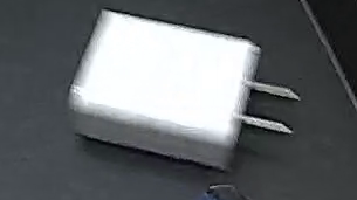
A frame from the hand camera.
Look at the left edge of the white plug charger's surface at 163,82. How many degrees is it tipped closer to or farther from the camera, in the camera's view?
0 deg.

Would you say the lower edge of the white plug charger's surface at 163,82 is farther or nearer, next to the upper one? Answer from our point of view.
Nearer.

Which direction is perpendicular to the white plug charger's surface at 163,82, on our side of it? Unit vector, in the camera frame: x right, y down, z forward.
x=0.02, y=-0.53, z=-0.85

